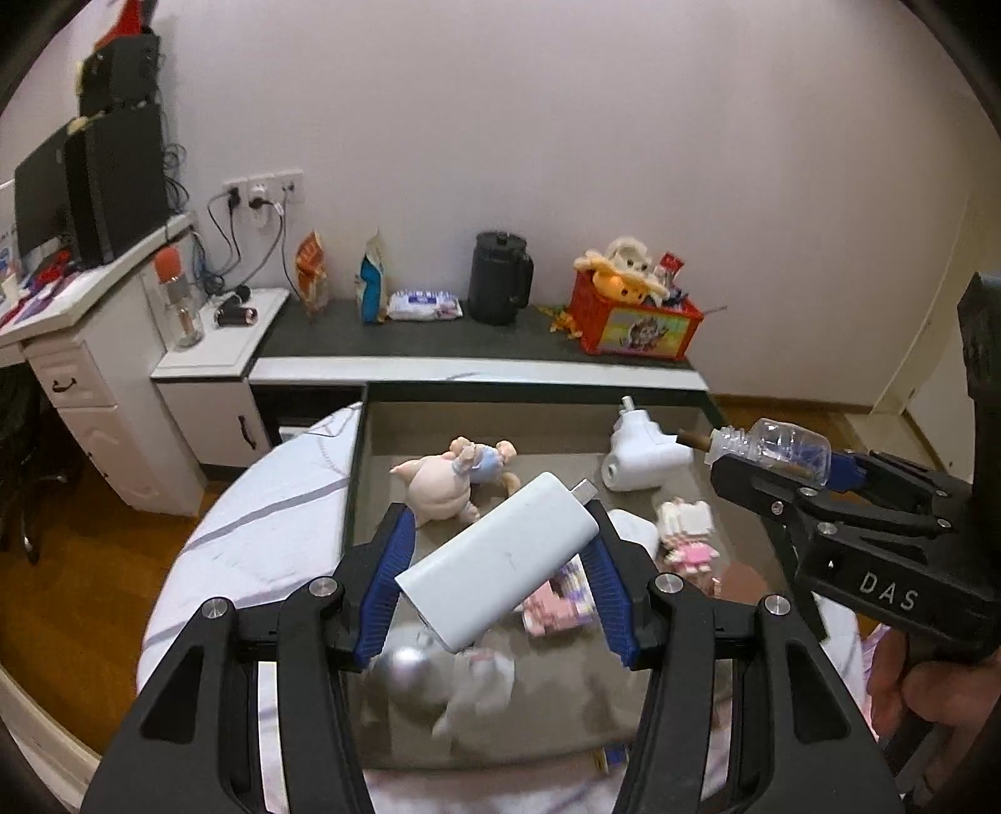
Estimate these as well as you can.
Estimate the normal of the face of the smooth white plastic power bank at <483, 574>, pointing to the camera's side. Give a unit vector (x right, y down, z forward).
x=0.27, y=-0.59, z=-0.77
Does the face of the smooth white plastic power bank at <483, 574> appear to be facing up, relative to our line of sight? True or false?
true
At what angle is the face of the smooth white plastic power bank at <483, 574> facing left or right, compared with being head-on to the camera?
14 deg right
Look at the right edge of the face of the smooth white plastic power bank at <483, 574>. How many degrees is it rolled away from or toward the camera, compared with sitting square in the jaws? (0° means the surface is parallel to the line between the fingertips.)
14 deg away
